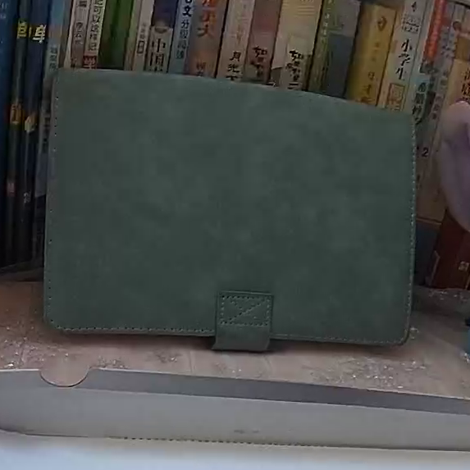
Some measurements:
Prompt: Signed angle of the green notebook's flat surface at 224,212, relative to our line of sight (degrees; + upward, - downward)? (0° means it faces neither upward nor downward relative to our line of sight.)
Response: 8

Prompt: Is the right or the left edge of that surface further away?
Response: The right edge

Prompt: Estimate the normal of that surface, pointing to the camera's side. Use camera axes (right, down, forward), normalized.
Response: x=0.28, y=-0.09, z=-0.96

